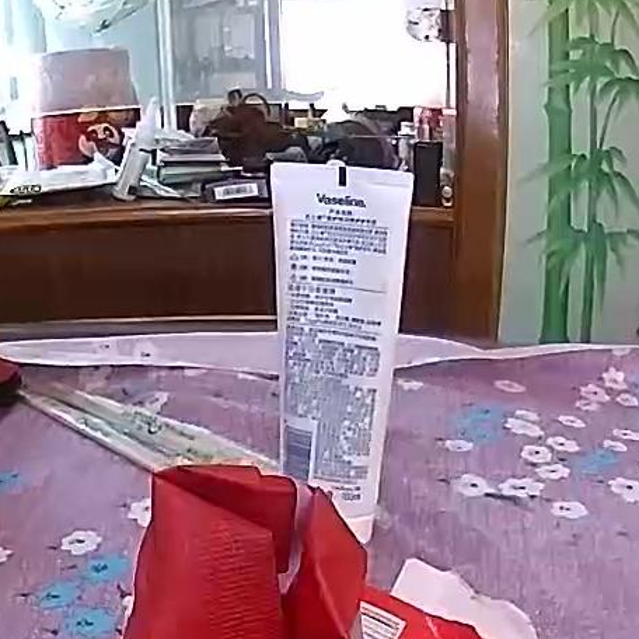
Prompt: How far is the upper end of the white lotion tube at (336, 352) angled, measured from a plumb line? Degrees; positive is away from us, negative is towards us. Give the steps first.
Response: Ends: upper (331, 163); lower (334, 543)
Axis, lower to upper (right, down, forward): (-0.01, -0.99, -0.12)
Up: (0.02, -0.97, -0.25)
Result: 7

